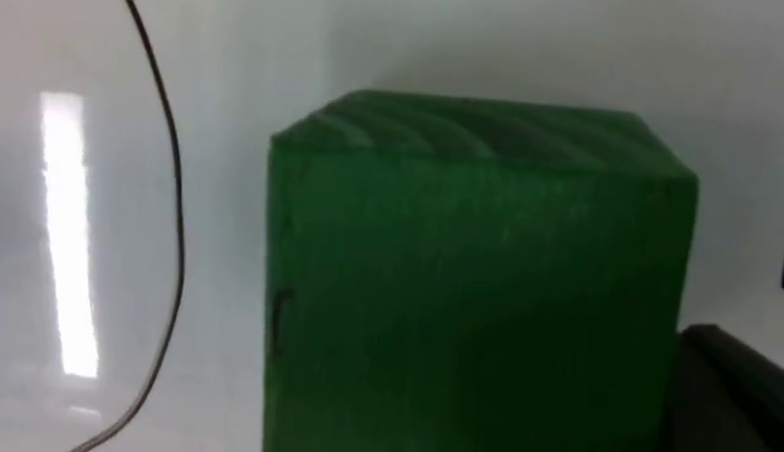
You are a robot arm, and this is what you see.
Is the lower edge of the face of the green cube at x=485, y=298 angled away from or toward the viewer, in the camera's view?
away
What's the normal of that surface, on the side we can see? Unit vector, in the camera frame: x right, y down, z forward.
[-0.20, 0.26, -0.94]
